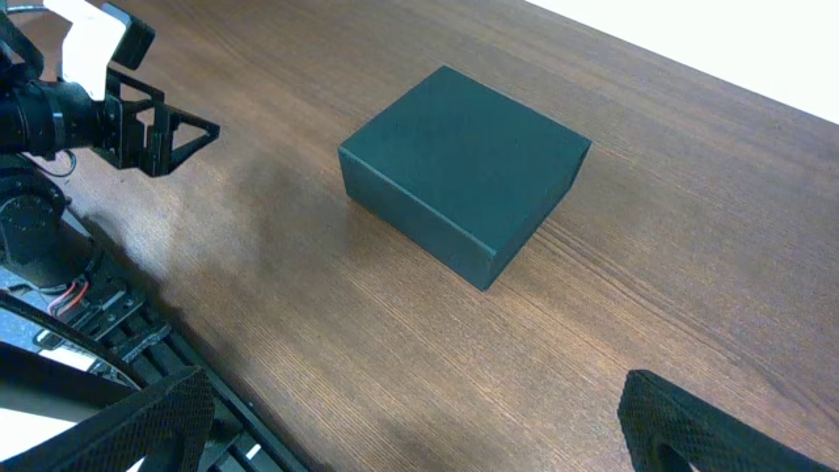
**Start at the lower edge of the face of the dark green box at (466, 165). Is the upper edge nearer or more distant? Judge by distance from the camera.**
more distant

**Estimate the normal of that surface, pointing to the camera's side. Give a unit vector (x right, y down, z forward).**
(0.01, -0.53, -0.85)

